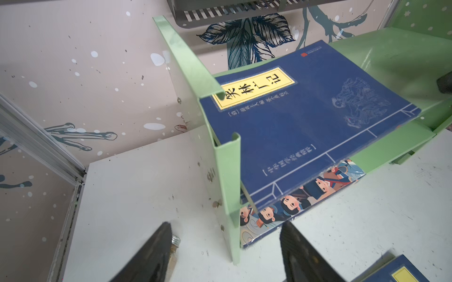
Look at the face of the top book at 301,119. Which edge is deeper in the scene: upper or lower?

Upper

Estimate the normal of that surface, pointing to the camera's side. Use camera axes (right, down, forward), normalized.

(-0.03, -0.54, -0.84)

